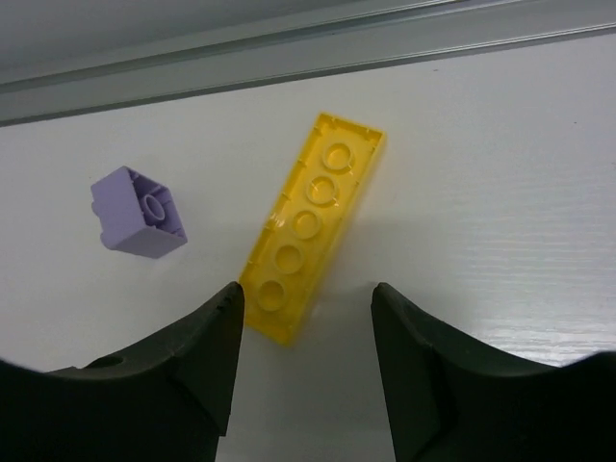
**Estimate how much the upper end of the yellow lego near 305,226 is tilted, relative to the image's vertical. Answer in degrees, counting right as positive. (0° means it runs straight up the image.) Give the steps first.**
Ends: upper 354,119; lower 256,332
Result: 25

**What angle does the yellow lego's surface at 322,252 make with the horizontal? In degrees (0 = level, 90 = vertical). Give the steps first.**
Normal (right, down, forward): (-0.26, -0.24, -0.94)
Up: (-0.25, -0.23, -0.94)
Result: 1°

